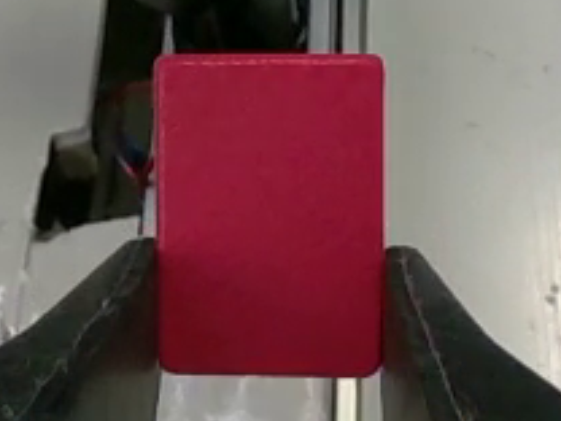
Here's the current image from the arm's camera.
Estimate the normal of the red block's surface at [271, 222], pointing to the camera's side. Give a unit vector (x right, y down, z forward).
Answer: [-0.05, 0.10, -0.99]
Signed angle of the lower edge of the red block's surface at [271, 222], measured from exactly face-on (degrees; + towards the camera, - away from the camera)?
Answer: -7
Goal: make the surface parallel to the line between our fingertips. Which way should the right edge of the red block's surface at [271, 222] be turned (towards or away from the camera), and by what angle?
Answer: 0 deg
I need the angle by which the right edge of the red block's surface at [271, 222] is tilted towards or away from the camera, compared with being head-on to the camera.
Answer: towards the camera by 3 deg
